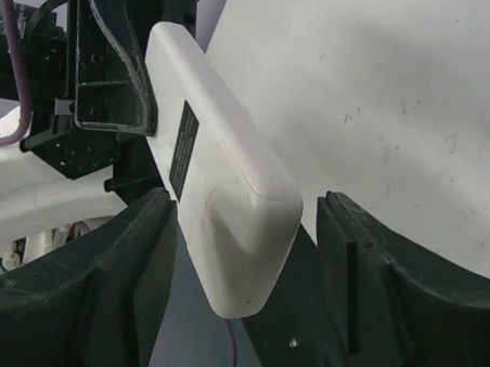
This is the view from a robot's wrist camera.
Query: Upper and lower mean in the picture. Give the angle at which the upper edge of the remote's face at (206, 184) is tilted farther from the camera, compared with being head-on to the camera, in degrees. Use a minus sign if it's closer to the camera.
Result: -3
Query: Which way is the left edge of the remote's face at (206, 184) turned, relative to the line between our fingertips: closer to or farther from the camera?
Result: farther
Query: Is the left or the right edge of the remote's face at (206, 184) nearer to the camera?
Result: right
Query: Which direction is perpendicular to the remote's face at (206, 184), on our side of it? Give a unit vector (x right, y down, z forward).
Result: [-0.89, 0.02, -0.46]
